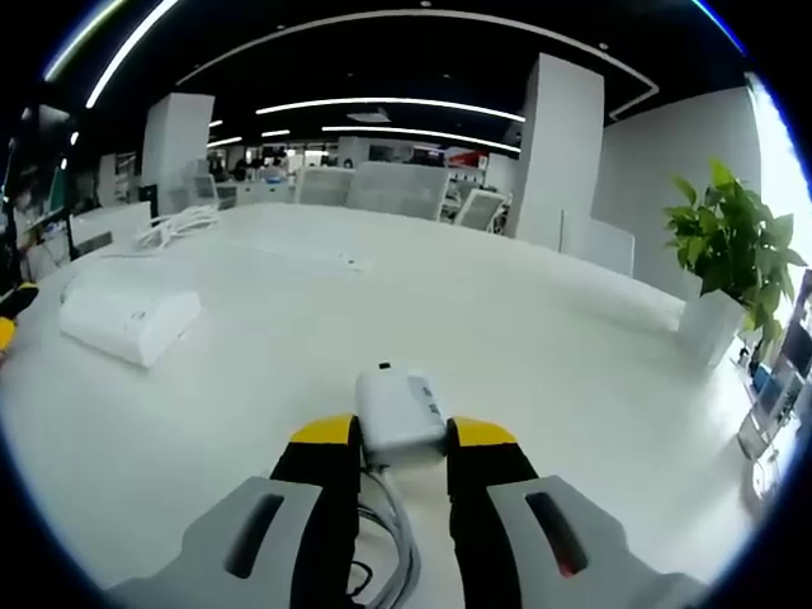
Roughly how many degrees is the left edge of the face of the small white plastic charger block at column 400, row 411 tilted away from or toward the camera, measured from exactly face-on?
away from the camera by 1 deg
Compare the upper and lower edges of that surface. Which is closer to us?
the lower edge
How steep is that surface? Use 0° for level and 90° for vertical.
10 deg
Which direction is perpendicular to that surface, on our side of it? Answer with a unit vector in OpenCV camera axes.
x=-0.01, y=-0.92, z=-0.39
